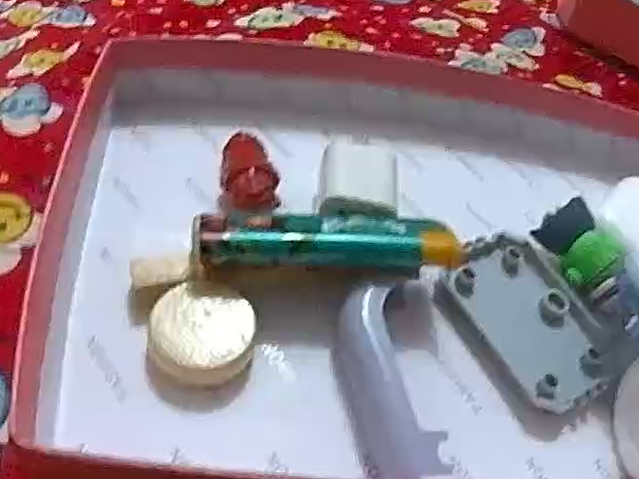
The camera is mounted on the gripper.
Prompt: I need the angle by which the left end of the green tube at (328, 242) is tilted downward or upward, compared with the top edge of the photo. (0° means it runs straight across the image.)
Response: upward by 1 deg

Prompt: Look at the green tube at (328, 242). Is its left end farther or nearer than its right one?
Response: nearer

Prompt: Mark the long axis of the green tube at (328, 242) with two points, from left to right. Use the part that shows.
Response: (194, 242) and (462, 248)

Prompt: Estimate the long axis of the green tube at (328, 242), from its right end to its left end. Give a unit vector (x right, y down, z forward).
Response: (-0.98, -0.01, -0.18)

